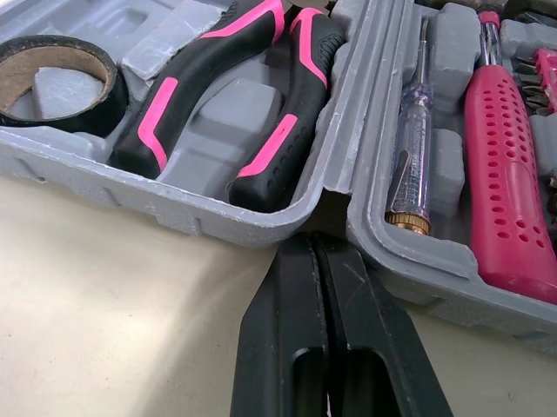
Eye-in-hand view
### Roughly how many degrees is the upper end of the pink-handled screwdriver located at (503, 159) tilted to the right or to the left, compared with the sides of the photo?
to the left by 8°

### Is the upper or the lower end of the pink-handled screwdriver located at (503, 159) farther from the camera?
the upper end

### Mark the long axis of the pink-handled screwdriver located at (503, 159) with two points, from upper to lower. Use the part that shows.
(482, 12) and (522, 302)

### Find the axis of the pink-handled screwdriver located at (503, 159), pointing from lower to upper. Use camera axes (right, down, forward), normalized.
[0.27, -0.78, 0.56]

